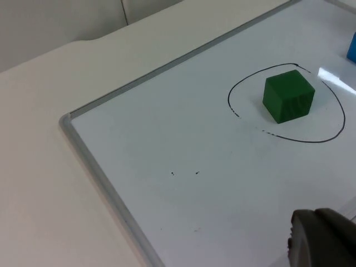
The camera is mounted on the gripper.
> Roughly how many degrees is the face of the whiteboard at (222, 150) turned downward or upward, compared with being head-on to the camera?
Upward by 39 degrees
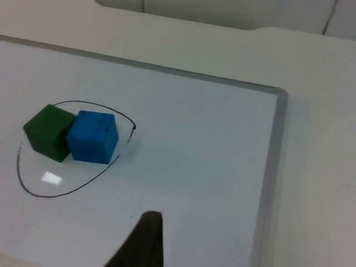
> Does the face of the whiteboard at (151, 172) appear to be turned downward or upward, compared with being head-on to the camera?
Upward
